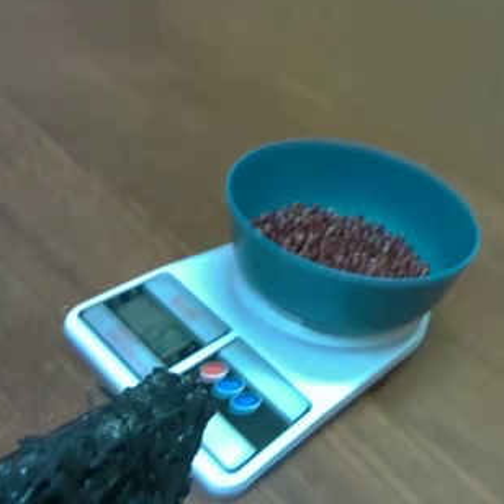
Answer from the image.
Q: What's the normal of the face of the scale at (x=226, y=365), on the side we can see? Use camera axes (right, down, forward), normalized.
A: x=0.04, y=-0.75, z=-0.66
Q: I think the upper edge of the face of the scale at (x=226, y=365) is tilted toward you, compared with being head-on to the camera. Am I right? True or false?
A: False.
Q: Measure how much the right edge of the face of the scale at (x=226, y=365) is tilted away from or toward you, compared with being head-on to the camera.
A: 0 degrees.
